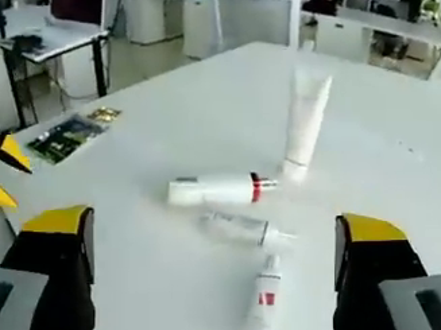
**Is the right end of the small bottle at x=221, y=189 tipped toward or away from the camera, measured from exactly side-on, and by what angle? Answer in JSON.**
{"direction": "away", "degrees": 8}

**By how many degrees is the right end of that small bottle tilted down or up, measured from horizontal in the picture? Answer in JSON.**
{"direction": "up", "degrees": 4}

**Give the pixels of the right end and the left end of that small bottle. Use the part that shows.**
x=276, y=184 and x=167, y=192

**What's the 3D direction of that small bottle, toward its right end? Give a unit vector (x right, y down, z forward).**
[0.99, -0.06, 0.13]

